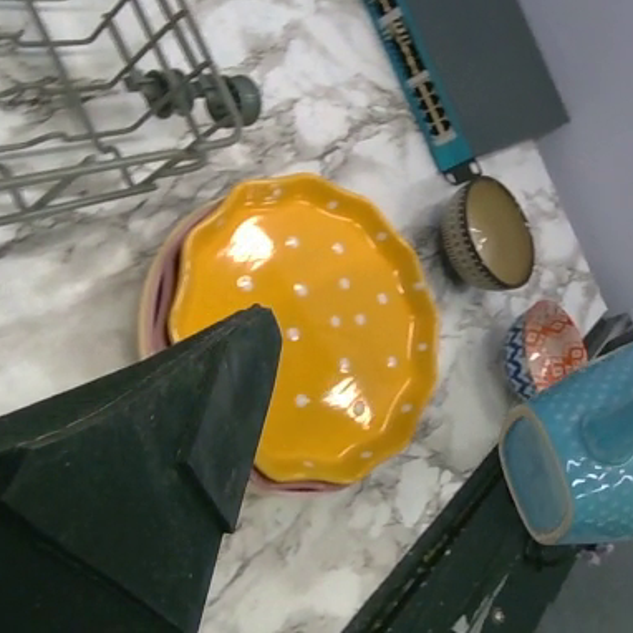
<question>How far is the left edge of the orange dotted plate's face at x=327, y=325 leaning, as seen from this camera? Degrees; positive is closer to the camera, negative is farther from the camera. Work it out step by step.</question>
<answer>Normal (right, down, forward): x=0.57, y=-0.19, z=-0.80
Result: 36</answer>
